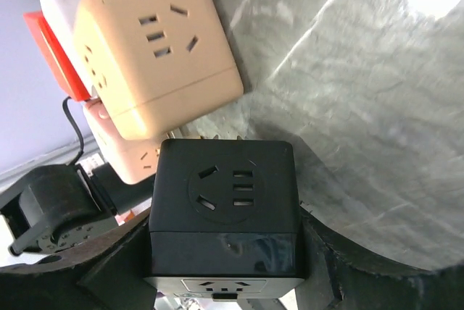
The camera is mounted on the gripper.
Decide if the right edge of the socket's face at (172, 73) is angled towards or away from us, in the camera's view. away
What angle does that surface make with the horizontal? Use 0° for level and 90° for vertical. 88°
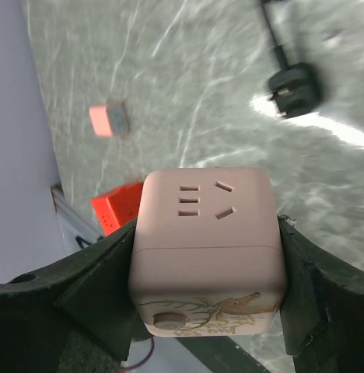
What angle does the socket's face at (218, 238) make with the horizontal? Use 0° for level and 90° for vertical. 74°
